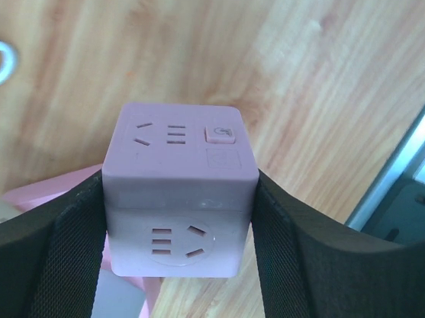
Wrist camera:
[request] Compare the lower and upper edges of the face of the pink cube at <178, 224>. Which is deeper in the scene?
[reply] lower
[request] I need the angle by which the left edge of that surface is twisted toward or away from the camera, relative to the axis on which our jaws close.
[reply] toward by 1°
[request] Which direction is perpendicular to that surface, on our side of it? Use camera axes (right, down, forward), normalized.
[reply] x=0.06, y=0.53, z=-0.85
